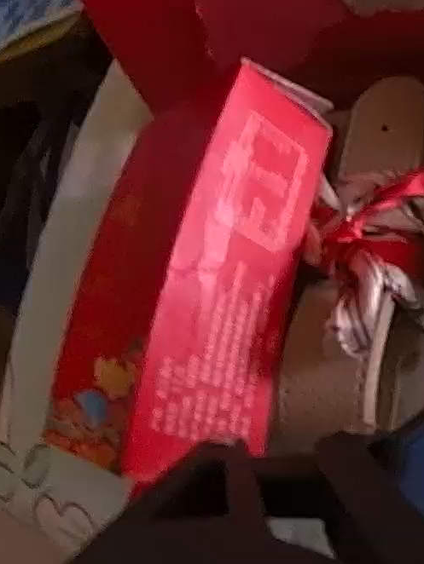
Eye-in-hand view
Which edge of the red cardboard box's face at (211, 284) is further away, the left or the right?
the right edge
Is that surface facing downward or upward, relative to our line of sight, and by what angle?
9 deg upward
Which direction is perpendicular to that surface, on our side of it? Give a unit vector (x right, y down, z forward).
[0.48, -0.13, -0.87]
